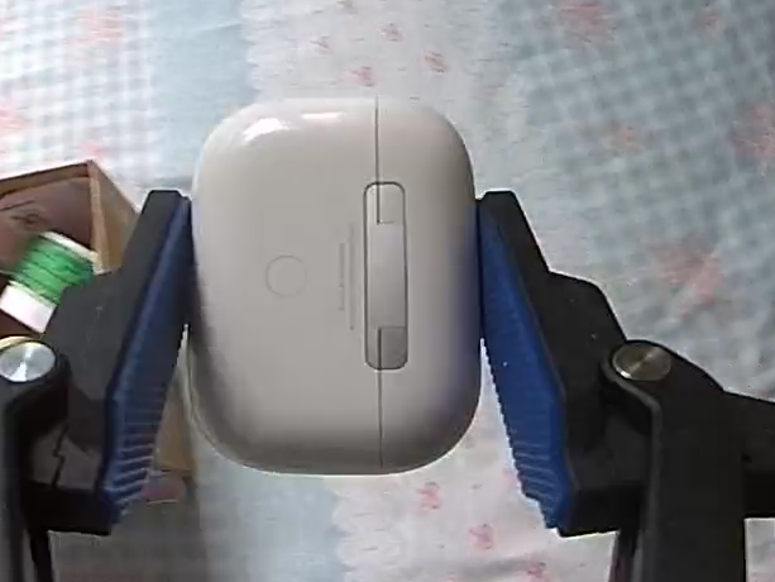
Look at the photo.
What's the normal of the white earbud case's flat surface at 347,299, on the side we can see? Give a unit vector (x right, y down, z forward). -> [0.02, -0.01, -1.00]
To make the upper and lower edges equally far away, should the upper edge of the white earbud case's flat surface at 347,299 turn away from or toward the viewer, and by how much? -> 0°.
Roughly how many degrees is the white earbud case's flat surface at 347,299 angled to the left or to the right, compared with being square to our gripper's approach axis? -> Left by 4°.
